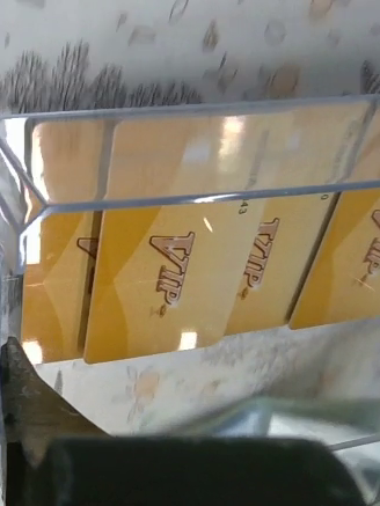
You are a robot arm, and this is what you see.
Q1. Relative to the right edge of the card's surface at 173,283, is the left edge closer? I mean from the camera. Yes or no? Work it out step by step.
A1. Normal (right, down, forward): x=0.49, y=0.50, z=-0.71
Result: yes

